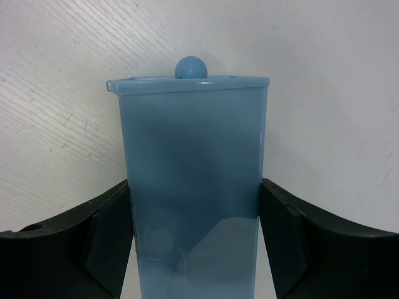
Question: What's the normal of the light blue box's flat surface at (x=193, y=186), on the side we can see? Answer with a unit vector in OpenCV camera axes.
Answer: (0.16, 0.27, -0.95)

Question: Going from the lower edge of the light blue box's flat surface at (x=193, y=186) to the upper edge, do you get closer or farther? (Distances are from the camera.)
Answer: closer

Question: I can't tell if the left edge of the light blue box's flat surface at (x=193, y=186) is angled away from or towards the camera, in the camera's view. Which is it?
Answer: towards

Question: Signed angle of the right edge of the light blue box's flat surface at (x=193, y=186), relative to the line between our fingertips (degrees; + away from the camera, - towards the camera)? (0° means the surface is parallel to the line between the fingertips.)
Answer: 10

